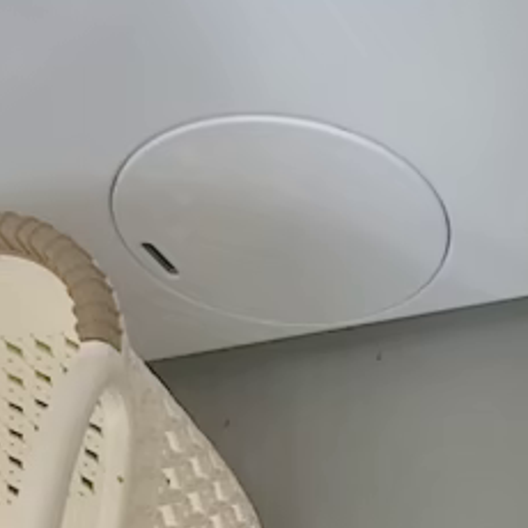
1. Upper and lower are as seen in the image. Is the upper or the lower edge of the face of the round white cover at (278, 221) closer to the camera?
Upper.
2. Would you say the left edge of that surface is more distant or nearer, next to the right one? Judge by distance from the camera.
More distant.
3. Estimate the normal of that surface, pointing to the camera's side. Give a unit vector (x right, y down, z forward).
x=-0.09, y=0.81, z=-0.58
